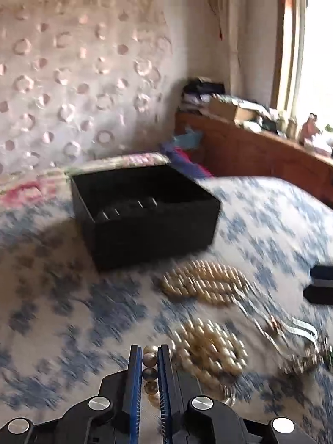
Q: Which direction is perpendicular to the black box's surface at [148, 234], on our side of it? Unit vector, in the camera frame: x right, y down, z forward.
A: (0.44, 0.48, -0.75)
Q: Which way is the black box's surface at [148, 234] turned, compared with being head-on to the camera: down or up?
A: Down.
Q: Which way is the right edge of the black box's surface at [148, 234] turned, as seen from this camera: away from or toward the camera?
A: Away.
